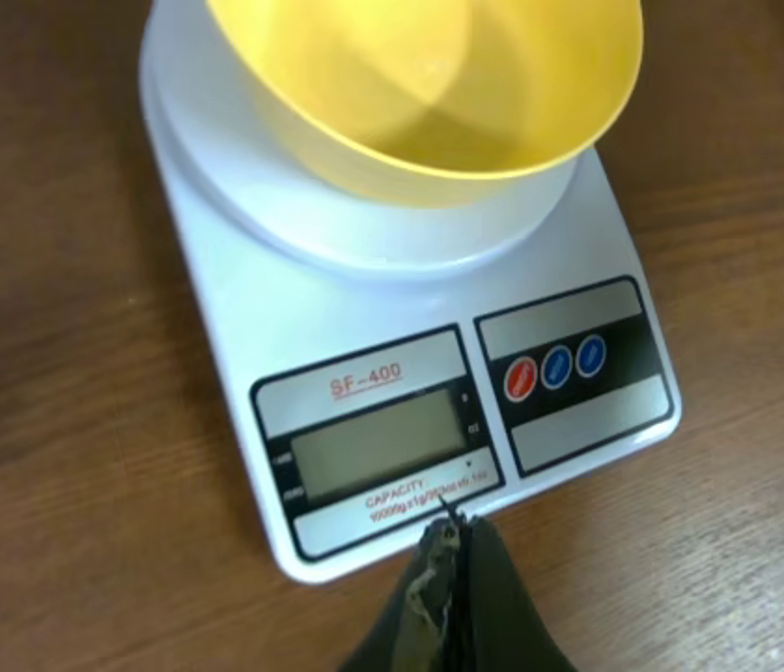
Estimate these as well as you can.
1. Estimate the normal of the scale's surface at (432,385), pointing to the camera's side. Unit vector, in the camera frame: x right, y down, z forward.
(0.22, -0.13, -0.97)
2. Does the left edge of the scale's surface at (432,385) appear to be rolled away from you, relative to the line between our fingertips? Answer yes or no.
no
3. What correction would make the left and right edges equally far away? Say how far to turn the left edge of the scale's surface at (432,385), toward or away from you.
turn it away from me by 16 degrees
